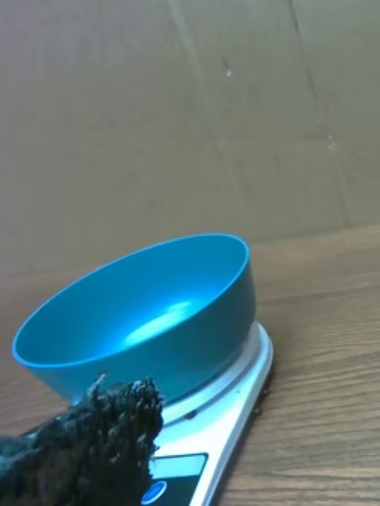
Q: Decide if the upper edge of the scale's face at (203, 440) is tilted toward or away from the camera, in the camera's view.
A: Away
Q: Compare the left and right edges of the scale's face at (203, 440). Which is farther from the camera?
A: Left
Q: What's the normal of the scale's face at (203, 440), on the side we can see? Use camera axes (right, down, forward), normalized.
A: x=-0.34, y=-0.85, z=-0.41
